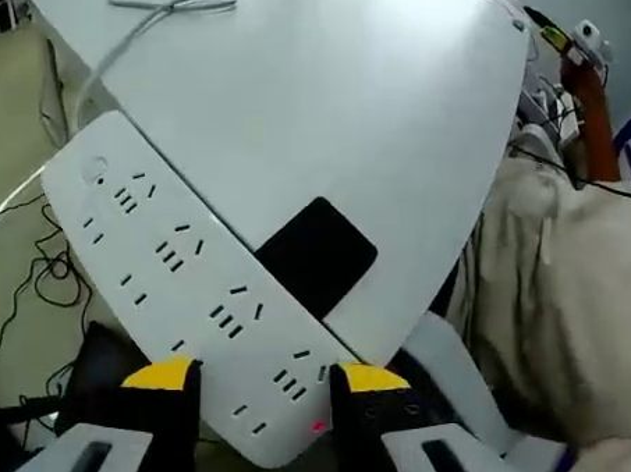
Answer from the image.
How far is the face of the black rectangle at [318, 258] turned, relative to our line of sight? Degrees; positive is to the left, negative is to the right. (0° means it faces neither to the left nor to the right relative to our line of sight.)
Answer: -16
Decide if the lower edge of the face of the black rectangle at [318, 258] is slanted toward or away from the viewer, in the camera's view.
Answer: Toward
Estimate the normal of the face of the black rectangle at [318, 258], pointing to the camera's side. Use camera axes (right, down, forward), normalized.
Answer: x=0.25, y=-0.34, z=-0.91
